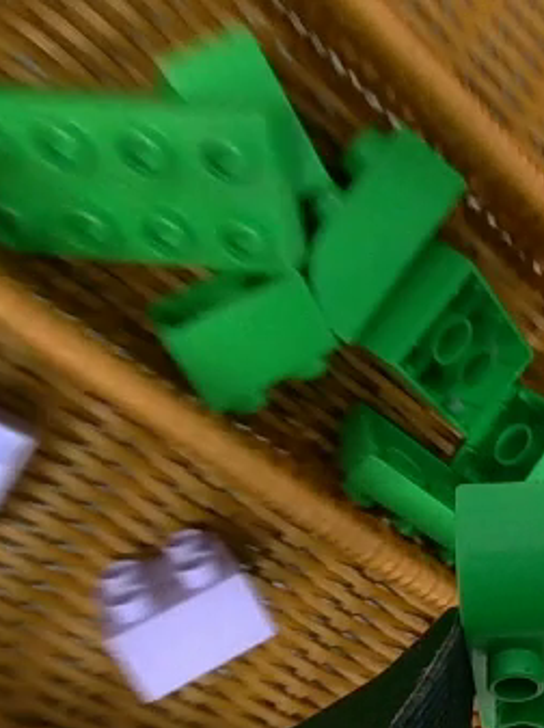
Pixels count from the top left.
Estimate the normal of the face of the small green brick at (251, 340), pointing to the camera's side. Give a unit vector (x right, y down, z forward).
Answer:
[0.20, 0.17, -0.96]
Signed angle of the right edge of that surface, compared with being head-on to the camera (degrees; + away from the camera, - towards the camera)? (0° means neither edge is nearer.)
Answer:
11
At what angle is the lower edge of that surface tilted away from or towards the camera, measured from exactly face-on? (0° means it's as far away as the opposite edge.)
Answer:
Away from the camera by 9 degrees.
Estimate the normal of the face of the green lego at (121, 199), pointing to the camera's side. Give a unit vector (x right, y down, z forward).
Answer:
[-0.17, 0.39, -0.90]
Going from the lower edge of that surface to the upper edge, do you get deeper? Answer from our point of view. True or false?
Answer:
False.
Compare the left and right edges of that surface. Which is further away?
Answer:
The left edge.
